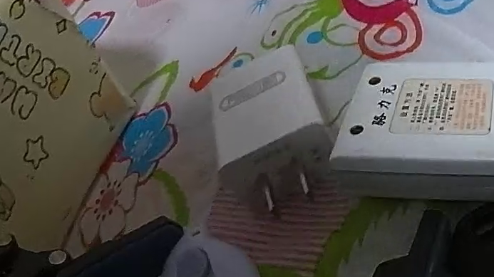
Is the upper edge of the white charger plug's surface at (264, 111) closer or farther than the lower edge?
farther
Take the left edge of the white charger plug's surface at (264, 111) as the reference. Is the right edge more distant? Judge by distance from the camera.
no
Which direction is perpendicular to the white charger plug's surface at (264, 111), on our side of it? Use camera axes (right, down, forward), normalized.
x=-0.44, y=-0.60, z=-0.66
